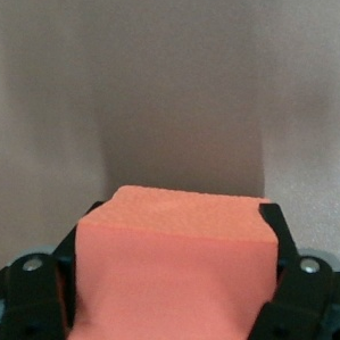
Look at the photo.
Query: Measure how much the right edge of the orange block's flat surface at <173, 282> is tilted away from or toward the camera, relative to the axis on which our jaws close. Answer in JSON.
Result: {"direction": "toward", "degrees": 2}
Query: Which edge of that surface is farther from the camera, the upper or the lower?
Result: the lower edge
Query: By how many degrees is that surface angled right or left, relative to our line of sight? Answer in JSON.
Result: {"direction": "left", "degrees": 8}
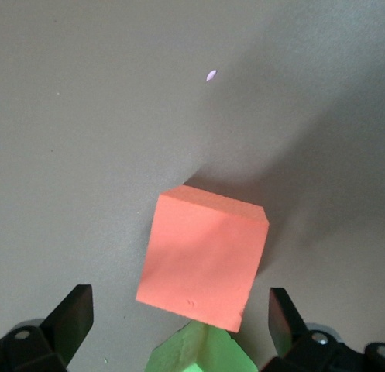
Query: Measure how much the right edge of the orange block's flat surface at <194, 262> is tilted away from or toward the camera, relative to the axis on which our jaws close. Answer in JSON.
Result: {"direction": "toward", "degrees": 9}
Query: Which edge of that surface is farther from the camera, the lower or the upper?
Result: the lower edge
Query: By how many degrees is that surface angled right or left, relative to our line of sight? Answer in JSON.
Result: {"direction": "left", "degrees": 11}
